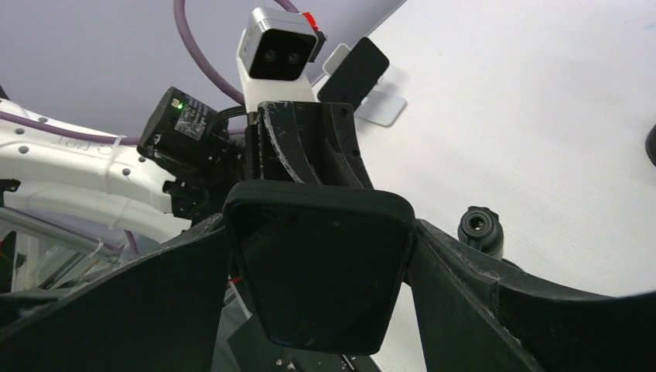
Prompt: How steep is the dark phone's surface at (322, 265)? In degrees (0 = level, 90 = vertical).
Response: 65 degrees

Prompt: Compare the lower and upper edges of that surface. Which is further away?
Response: Lower

